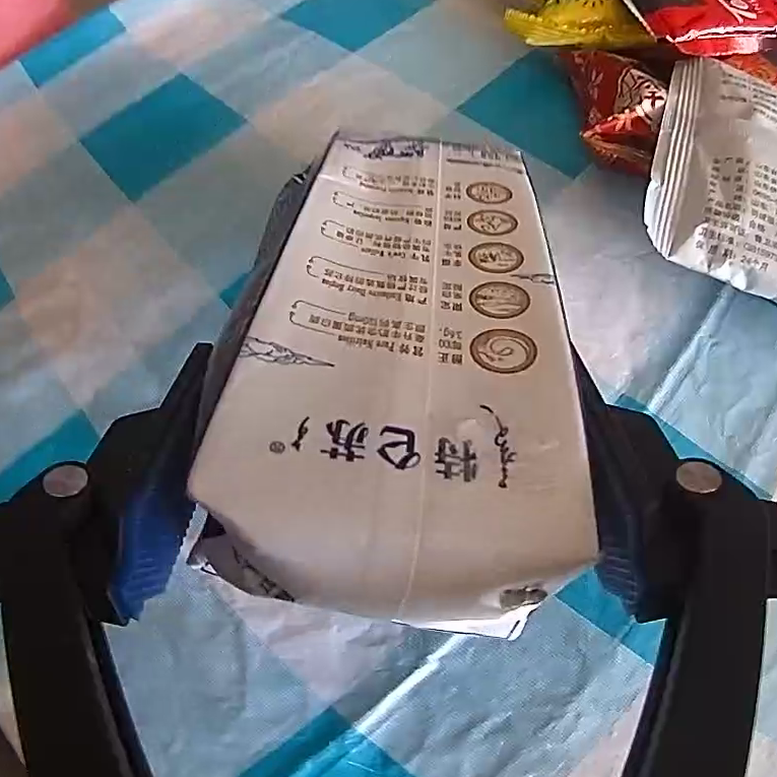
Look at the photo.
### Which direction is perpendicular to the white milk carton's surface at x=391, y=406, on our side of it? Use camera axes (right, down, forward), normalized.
x=0.03, y=-0.59, z=-0.80

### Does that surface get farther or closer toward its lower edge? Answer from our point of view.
Closer

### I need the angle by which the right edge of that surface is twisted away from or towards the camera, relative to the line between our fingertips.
2 degrees away from the camera

